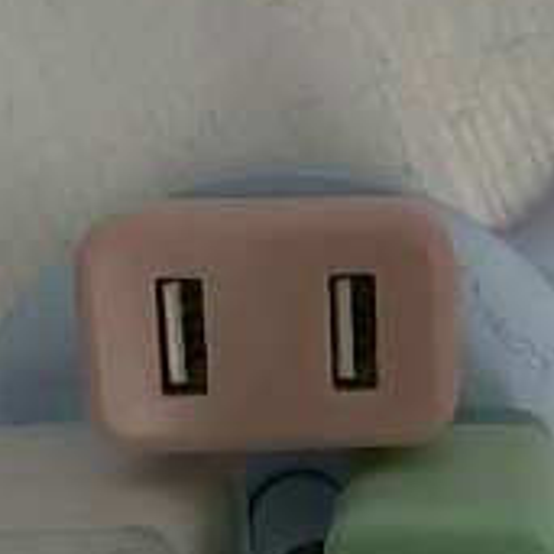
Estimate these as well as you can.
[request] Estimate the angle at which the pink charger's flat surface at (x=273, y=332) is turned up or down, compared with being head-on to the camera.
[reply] Down by 4 degrees.
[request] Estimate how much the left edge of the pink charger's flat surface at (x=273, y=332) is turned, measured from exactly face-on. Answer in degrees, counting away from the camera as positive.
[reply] 5
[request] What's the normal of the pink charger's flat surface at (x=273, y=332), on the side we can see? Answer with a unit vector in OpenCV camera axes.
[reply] (-0.08, 0.03, -1.00)
